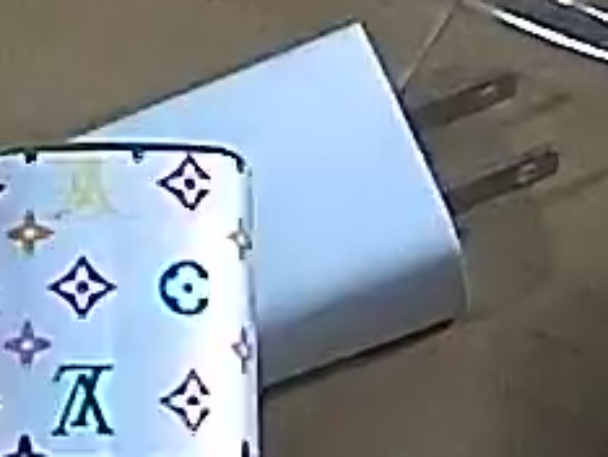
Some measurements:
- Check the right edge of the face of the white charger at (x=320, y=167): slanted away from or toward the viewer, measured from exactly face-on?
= Toward.
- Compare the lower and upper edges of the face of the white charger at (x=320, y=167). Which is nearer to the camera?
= Lower.
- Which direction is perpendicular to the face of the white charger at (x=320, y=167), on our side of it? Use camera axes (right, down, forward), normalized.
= (-0.14, -0.44, -0.88)
